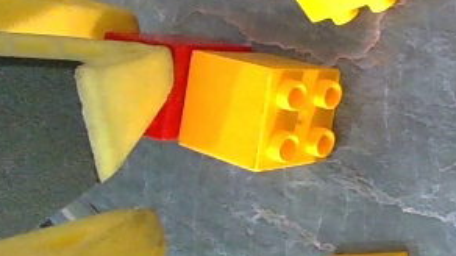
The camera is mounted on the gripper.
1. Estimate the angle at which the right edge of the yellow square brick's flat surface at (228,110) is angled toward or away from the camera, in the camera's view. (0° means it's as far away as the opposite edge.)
Toward by 49°.
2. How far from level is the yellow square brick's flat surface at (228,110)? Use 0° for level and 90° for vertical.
1°.
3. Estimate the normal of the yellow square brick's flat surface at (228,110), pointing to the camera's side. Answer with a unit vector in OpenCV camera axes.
x=-0.76, y=0.04, z=-0.65
